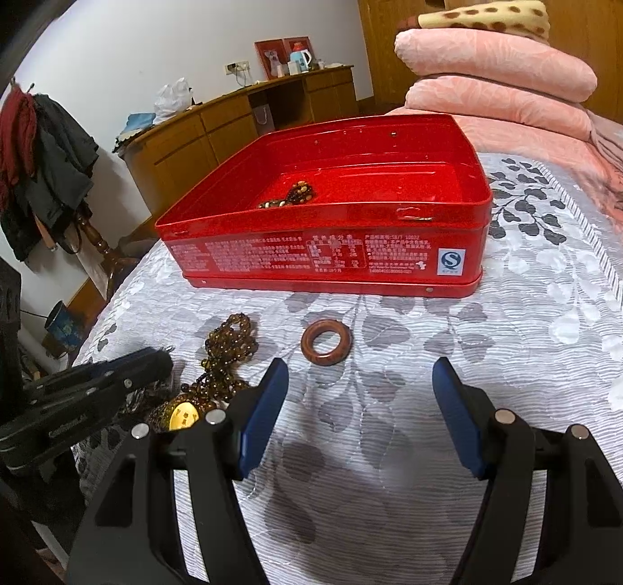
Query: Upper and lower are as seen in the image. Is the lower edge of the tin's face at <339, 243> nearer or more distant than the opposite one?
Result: more distant
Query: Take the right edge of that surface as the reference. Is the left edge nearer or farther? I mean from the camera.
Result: farther
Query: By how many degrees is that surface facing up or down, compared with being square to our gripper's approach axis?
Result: 33 degrees down
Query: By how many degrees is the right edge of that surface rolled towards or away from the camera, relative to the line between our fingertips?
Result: 10 degrees towards
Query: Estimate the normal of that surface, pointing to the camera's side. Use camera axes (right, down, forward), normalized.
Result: [-0.29, 0.73, -0.62]
